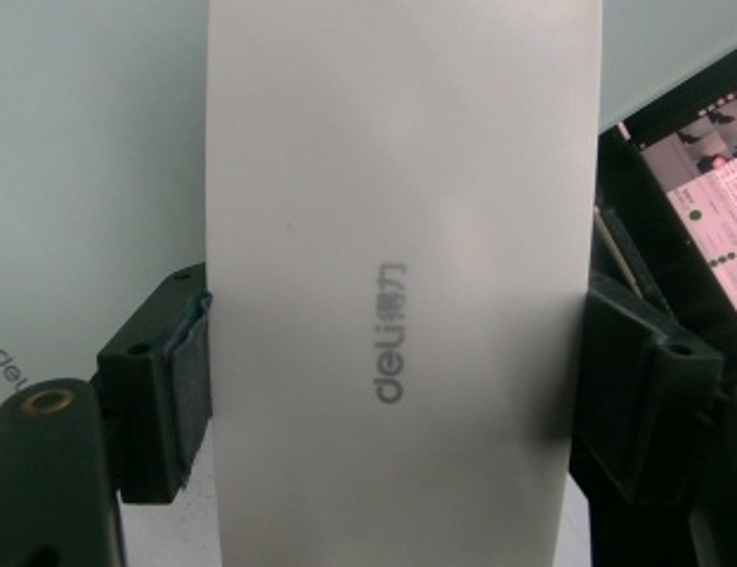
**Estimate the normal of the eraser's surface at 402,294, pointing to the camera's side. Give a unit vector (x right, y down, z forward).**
(0.03, 0.07, -1.00)

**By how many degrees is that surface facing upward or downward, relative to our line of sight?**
Down by 5°

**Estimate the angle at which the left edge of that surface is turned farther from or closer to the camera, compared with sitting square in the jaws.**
Farther by 2°

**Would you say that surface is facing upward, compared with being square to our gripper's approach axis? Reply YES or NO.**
YES

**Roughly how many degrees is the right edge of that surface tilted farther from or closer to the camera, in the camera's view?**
Farther by 6°

